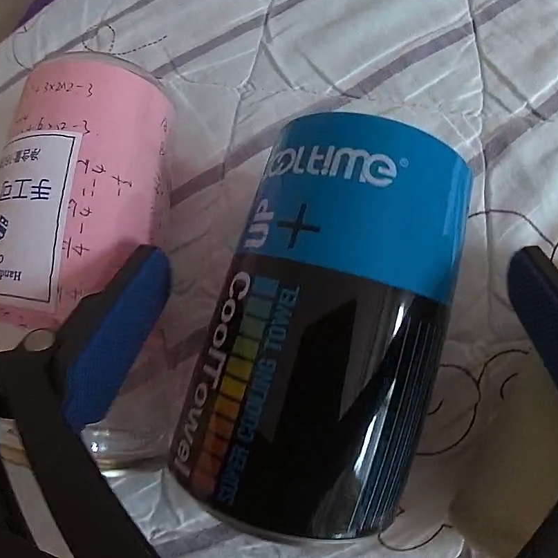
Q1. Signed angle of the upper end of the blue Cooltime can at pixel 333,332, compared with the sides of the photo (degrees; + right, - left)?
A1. 13

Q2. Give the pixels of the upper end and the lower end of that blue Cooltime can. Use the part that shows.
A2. 377,117 and 282,540

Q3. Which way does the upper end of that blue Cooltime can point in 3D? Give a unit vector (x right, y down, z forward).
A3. x=0.25, y=-0.96, z=0.12

